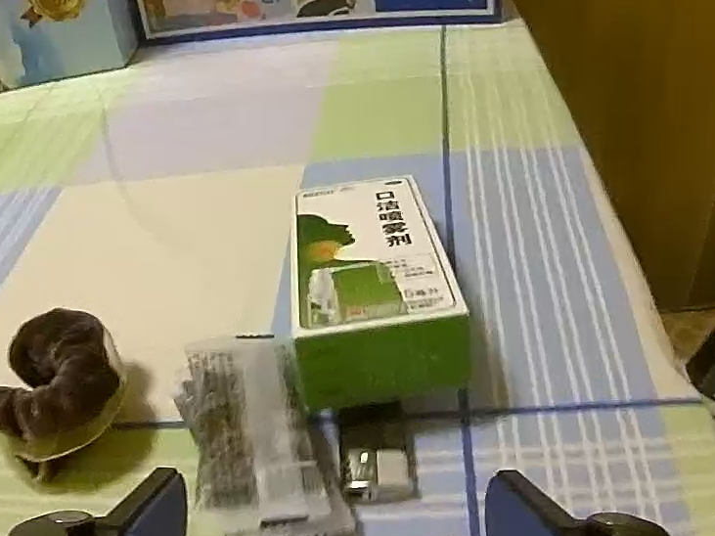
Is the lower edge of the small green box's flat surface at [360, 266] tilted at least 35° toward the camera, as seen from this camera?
Yep

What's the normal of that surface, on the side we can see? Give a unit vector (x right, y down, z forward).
x=-0.12, y=-0.86, z=-0.50

